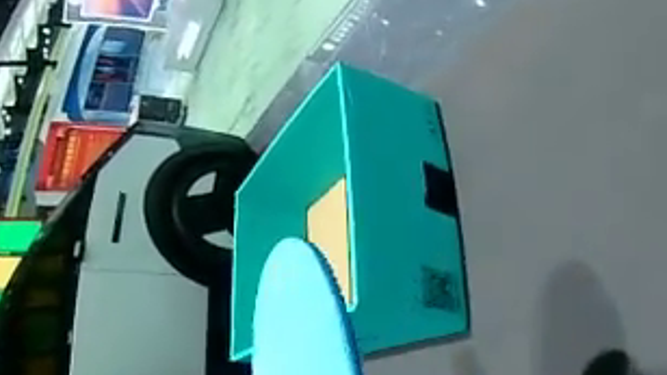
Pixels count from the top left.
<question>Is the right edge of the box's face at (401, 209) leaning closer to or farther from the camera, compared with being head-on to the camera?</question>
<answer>Farther from the camera</answer>
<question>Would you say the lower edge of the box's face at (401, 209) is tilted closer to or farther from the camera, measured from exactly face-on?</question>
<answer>Closer to the camera</answer>
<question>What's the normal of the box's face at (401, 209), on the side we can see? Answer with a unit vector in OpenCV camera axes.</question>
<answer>(0.50, -0.45, -0.74)</answer>
